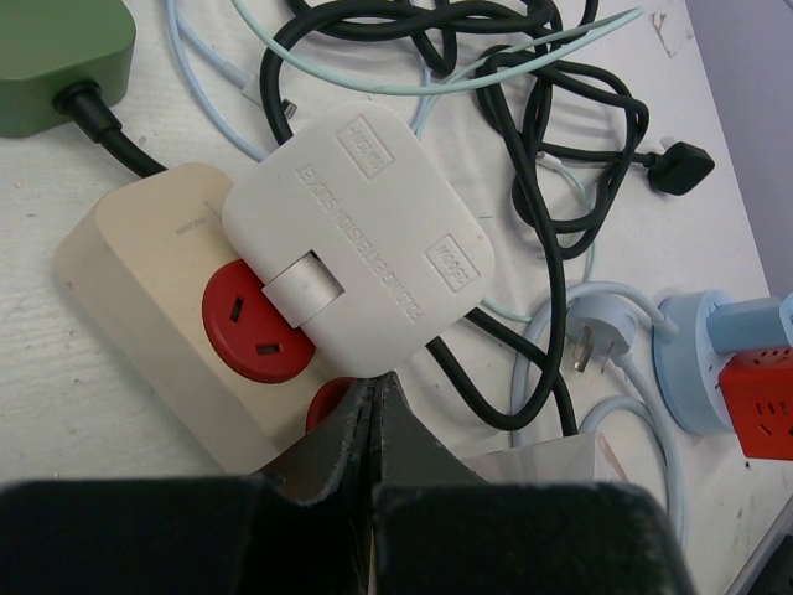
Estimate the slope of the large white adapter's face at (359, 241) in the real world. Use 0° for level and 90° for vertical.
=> 41°
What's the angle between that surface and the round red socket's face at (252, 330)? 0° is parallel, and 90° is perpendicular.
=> 51°
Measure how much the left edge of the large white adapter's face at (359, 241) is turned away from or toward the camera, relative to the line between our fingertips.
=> Toward the camera by 1°
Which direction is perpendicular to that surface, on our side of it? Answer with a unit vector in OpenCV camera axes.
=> x=0.01, y=0.18, z=-0.98
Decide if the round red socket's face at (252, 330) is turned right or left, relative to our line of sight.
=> Right
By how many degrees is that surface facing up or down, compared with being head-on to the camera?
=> Up by 18°
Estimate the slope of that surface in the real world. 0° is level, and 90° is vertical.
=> 11°
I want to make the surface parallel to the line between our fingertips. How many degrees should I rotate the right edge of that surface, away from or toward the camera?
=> Turn it toward the camera by 40°
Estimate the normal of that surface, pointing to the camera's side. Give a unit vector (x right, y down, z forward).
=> x=0.64, y=-0.34, z=-0.69
